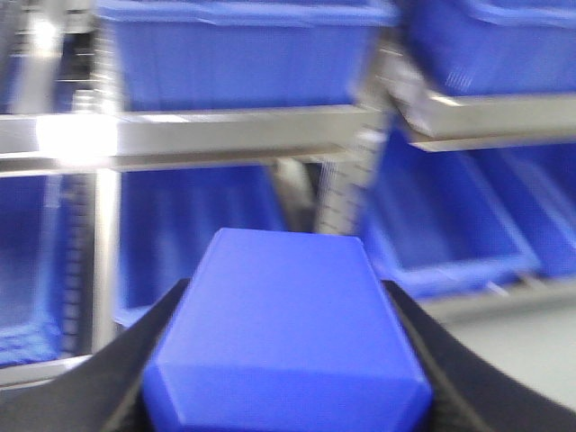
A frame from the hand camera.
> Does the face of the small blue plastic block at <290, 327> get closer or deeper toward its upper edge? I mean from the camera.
deeper
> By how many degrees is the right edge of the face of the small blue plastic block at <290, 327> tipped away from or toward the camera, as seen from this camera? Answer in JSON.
{"direction": "away", "degrees": 5}
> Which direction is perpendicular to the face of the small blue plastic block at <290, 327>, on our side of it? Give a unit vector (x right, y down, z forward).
(0.05, -0.92, -0.38)
